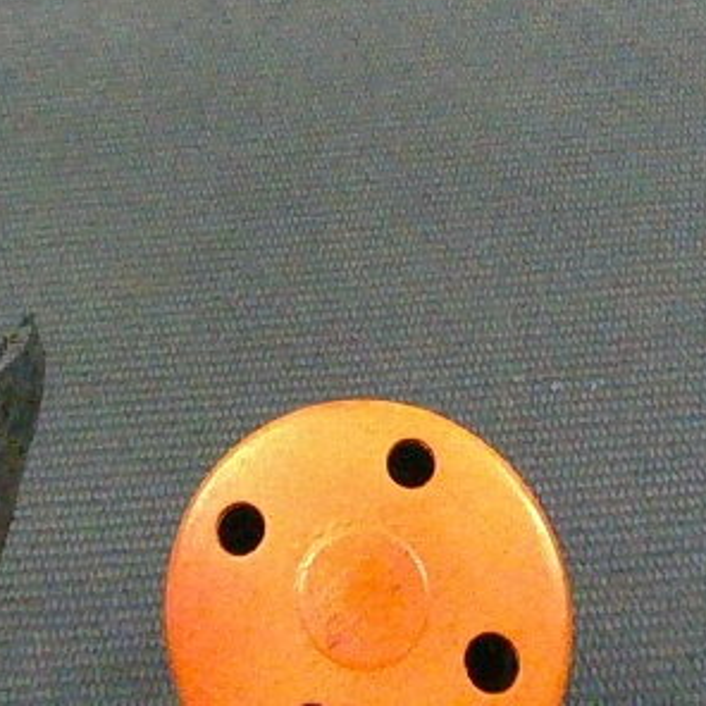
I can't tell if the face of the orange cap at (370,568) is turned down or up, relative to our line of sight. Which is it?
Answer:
Up
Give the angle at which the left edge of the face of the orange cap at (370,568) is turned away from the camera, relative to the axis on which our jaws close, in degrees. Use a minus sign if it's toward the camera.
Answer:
3
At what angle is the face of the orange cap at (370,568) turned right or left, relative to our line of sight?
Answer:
0 degrees
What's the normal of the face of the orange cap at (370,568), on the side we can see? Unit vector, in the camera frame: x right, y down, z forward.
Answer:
[-0.02, -0.37, -0.93]
